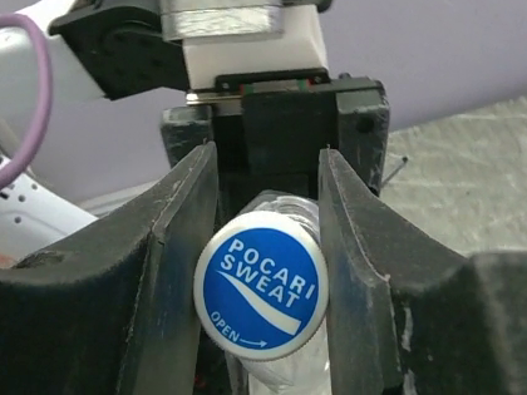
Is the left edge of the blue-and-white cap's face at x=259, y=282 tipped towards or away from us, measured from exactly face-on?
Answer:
away
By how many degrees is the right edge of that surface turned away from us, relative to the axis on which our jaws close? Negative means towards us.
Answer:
-6
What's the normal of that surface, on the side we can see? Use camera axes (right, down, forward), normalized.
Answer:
(-0.16, 0.00, -0.99)
